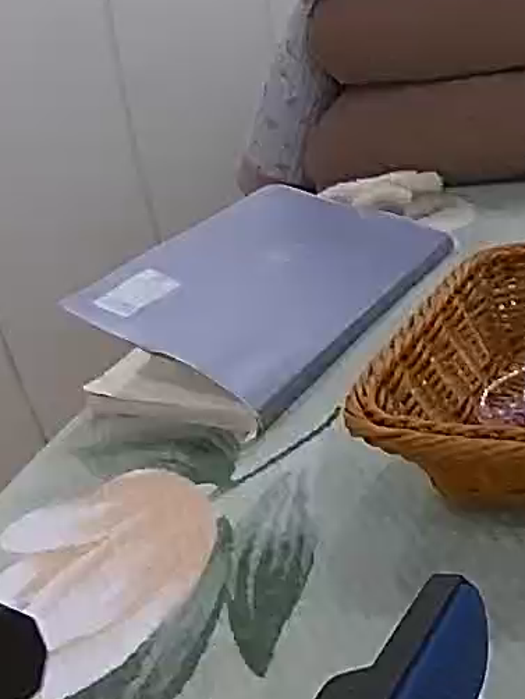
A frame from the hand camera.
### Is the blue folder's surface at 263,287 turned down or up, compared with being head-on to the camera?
up

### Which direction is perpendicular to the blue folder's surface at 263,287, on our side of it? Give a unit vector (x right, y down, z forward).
[-0.02, -0.82, -0.57]

